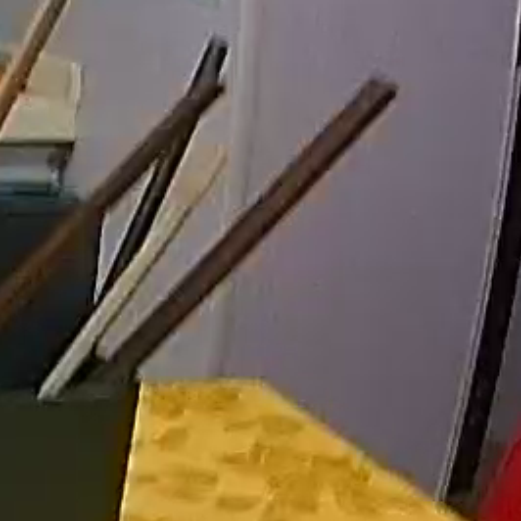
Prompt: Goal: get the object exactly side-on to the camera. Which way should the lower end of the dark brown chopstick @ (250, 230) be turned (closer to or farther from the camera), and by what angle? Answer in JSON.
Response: {"turn": "closer", "degrees": 1}

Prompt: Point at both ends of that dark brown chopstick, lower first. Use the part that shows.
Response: (108, 380) and (388, 79)

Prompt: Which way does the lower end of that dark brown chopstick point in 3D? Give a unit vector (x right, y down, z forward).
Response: (-0.70, 0.72, 0.02)

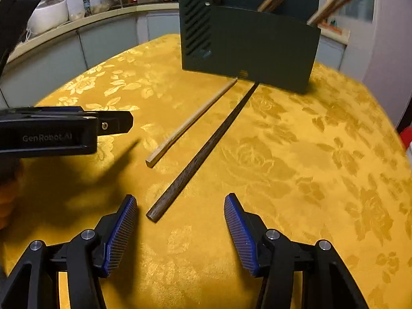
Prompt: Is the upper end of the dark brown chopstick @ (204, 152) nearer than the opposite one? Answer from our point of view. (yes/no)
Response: No

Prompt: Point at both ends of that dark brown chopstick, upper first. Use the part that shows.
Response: (257, 83) and (149, 219)

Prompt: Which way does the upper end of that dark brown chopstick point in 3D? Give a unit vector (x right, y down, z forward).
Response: (0.48, -0.62, 0.63)

